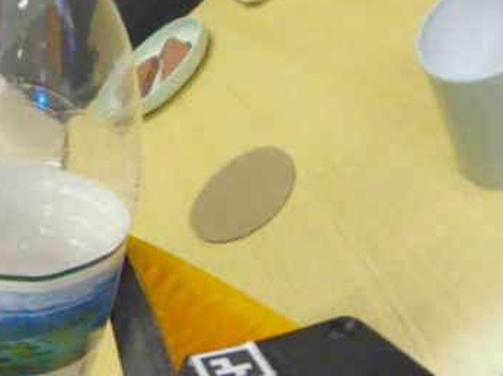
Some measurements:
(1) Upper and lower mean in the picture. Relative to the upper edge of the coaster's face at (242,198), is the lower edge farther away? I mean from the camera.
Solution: No
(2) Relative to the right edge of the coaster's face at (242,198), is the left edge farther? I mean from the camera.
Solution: Yes
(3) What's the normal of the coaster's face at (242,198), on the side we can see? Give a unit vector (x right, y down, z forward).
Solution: x=-0.48, y=-0.59, z=-0.65
